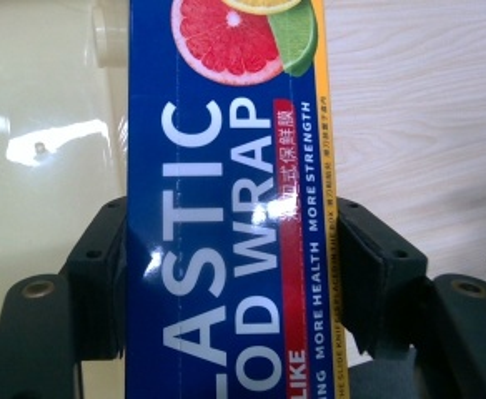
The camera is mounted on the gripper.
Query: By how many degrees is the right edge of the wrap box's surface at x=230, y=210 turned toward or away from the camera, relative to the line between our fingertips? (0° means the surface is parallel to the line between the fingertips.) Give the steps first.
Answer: Normal (right, down, forward): x=0.19, y=-0.14, z=-0.97
Line between the fingertips: x=0.99, y=0.00, z=0.14
Result: Away from the camera by 3 degrees
